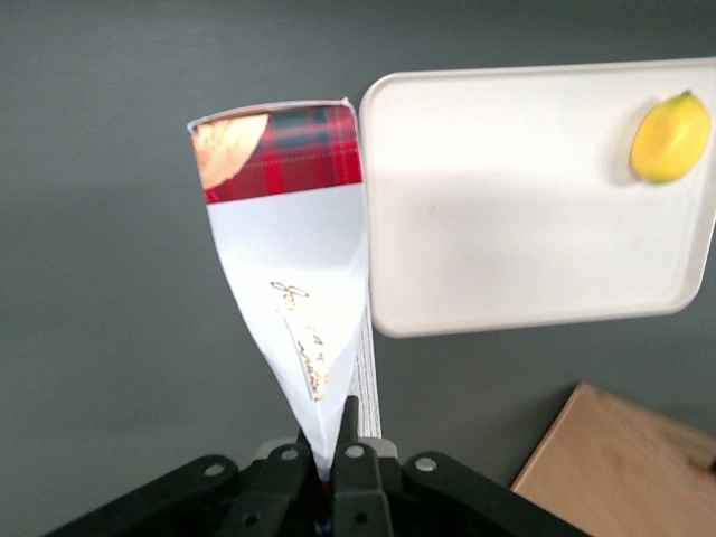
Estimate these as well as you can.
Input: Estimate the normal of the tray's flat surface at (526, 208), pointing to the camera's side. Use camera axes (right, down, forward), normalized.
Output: (0.08, 0.30, -0.95)
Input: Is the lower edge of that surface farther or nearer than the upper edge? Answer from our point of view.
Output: Farther
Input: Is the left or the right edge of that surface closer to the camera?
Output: Left
